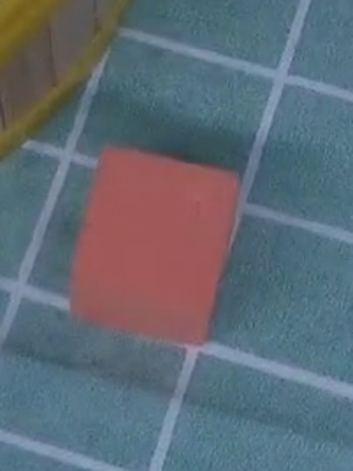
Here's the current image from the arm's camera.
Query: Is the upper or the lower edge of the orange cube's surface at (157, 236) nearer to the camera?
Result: lower
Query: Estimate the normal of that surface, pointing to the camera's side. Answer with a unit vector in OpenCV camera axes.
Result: x=0.01, y=-0.32, z=-0.95
